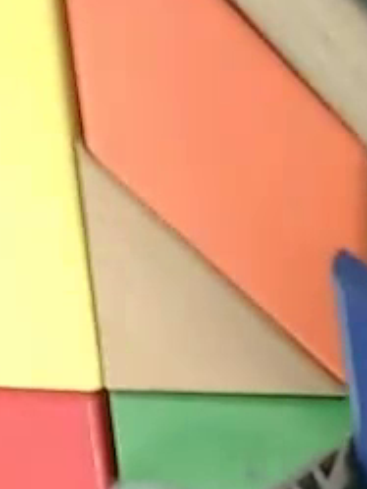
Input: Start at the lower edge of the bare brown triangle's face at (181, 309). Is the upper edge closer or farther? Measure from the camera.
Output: closer
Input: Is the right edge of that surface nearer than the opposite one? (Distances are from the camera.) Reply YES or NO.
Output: YES
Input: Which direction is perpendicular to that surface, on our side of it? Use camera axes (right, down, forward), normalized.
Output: (-0.28, 0.36, -0.89)
